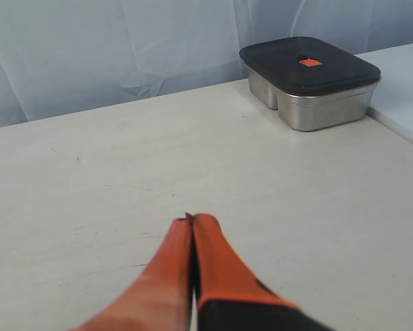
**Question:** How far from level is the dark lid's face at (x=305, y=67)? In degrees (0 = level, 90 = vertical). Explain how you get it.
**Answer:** Normal (right, down, forward): [-0.12, -0.80, -0.59]
Up: [-0.09, -0.80, -0.59]
Result: 1 deg

